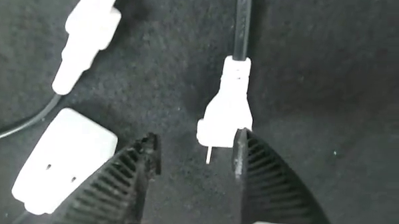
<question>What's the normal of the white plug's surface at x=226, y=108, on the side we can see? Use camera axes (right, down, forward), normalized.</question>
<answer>x=-0.01, y=0.45, z=-0.89</answer>
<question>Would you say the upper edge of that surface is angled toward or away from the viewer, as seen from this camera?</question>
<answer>toward the viewer</answer>
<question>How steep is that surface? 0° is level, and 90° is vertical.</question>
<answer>5 degrees</answer>
